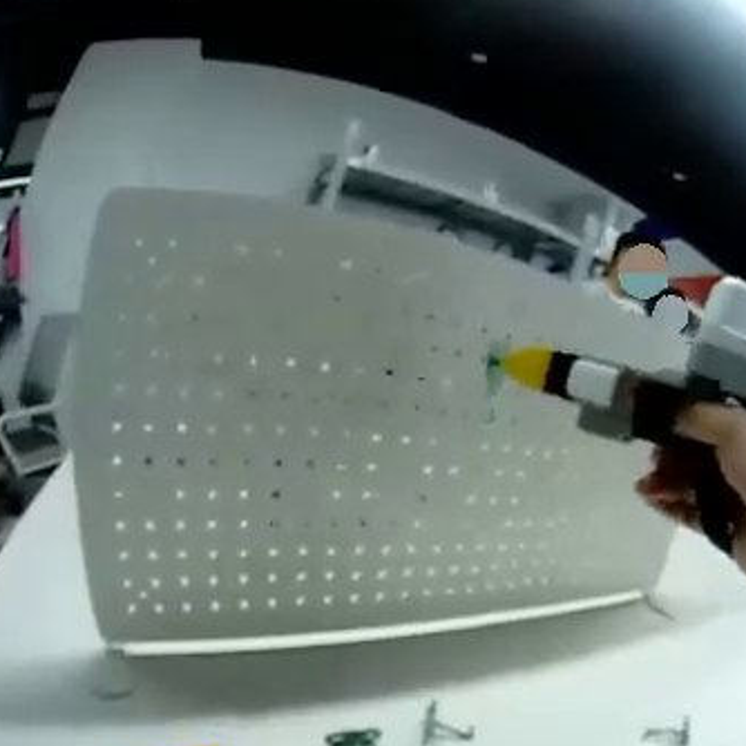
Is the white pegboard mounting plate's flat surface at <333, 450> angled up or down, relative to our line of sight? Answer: Down
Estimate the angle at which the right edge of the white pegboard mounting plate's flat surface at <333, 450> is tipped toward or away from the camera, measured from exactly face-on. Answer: 14 degrees away
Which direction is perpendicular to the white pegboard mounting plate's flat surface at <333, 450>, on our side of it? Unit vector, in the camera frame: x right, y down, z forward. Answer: x=0.29, y=0.16, z=-0.94
